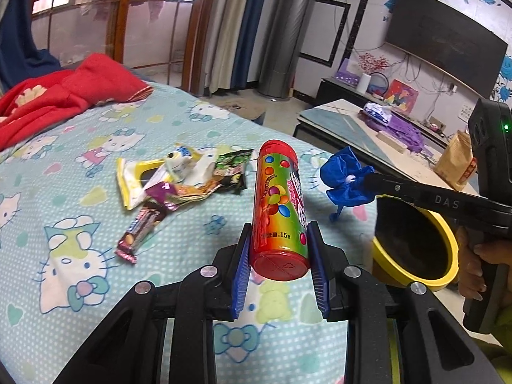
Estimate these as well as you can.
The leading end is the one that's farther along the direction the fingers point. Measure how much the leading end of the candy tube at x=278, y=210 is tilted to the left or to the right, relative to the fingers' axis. 0°
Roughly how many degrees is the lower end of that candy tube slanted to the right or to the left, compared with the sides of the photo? Right by 1°
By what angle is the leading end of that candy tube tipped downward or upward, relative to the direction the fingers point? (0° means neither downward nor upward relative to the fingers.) Up by 26°
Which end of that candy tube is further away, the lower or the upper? Upper
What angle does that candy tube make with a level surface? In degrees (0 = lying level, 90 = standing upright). 3°
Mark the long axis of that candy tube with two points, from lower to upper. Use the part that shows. x=279, y=280 and x=277, y=140
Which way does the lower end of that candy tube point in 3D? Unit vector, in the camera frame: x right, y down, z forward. x=-0.06, y=0.70, z=-0.71
